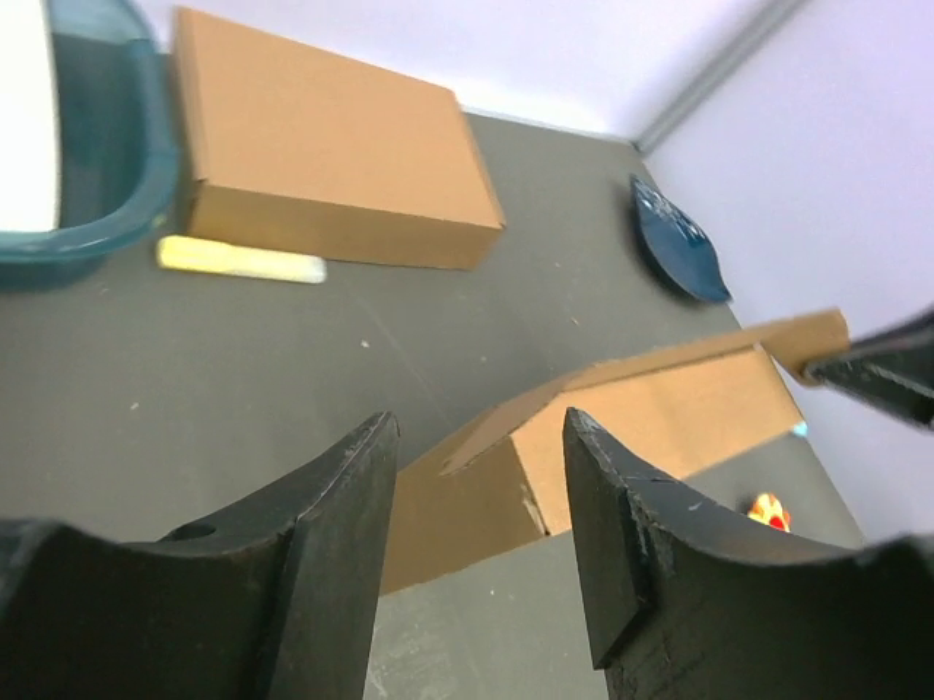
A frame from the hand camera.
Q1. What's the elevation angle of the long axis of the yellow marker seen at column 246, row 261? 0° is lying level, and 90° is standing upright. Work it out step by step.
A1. Ends: left column 157, row 250; right column 326, row 271
Axis, right to left (right, down, forward): [-0.80, -0.04, -0.60]
Up: [0.51, -0.47, -0.72]
Result: 3°

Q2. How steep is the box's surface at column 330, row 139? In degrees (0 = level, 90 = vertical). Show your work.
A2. Normal (right, down, forward): [0.51, -0.46, -0.73]
Up: [0.51, -0.47, -0.72]
Result: 0°

